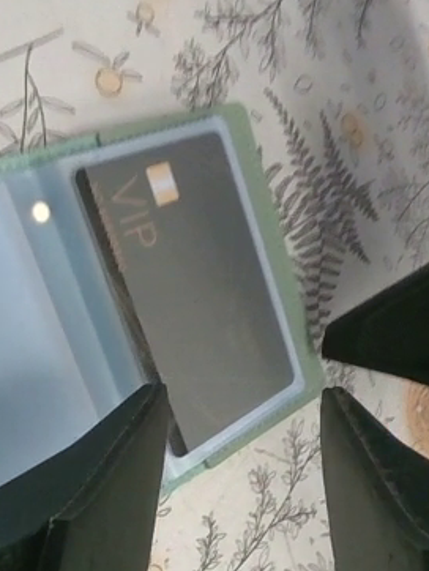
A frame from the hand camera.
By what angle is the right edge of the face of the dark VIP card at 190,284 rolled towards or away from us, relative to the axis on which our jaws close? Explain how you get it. Normal (right, down, forward): x=0.64, y=-0.08, z=-0.77
Line between the fingertips: x=1.00, y=0.00, z=-0.06
Result: 43 degrees away from us
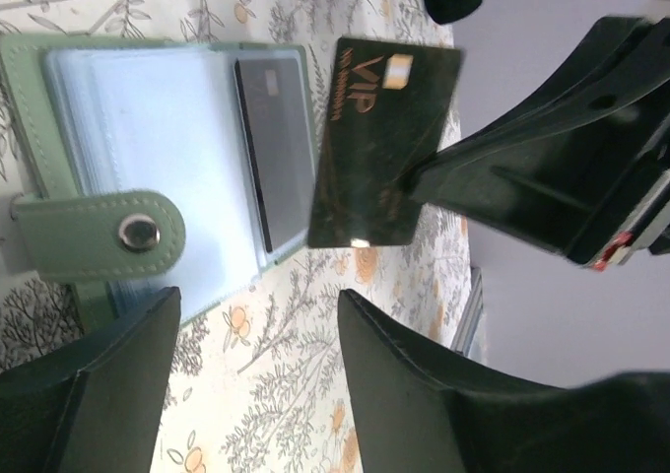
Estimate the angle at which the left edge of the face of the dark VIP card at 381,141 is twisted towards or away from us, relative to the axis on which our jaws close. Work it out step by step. Normal (right, down, forward): x=0.25, y=0.45, z=-0.85
Line between the fingertips: x=0.99, y=0.00, z=0.16
Result: 6 degrees towards us
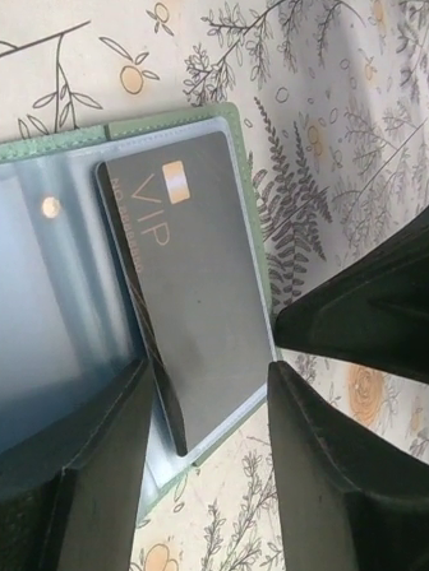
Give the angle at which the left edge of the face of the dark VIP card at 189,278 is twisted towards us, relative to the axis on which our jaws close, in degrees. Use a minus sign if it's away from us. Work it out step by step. Normal (right, down, forward): x=0.78, y=0.00, z=-0.63
Line between the fingertips: x=1.00, y=0.00, z=-0.01
Result: 51
